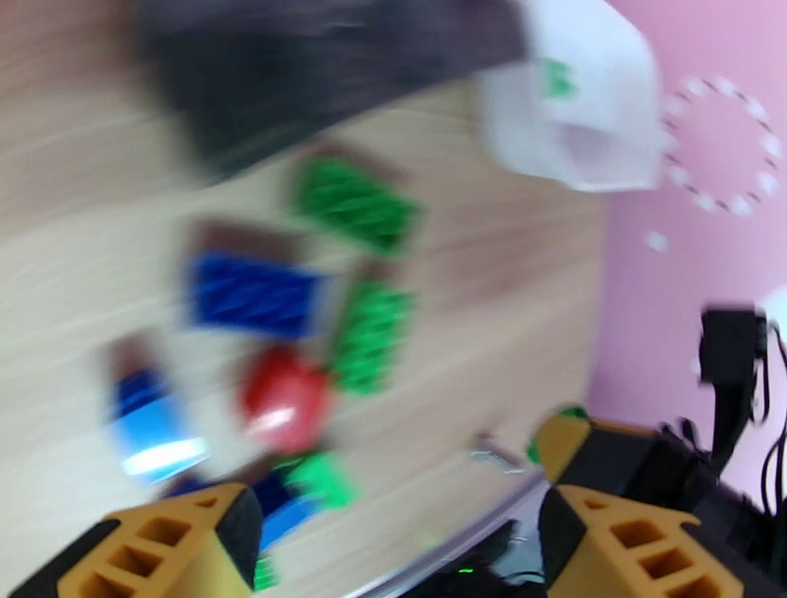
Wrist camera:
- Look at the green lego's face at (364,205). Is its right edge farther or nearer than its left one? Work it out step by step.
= Normal (right, down, forward): x=0.55, y=0.27, z=-0.79
Result: farther
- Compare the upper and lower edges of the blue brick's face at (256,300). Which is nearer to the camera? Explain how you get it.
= Normal (right, down, forward): x=0.58, y=0.27, z=-0.77
Result: upper
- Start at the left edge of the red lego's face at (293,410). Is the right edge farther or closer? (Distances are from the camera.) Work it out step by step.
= Normal (right, down, forward): x=0.59, y=0.20, z=-0.78
Result: farther
